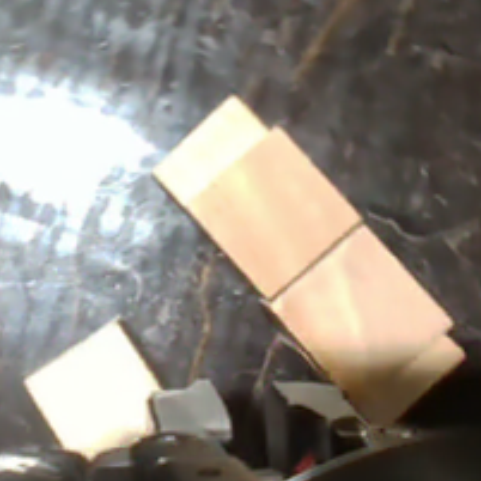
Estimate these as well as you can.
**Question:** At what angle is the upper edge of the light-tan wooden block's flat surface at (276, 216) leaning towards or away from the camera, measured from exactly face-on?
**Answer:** 3° away

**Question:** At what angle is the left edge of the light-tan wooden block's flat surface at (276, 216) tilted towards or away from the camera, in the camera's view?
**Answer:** 3° towards

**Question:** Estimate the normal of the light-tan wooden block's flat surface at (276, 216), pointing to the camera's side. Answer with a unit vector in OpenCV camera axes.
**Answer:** (0.02, -0.03, -1.00)

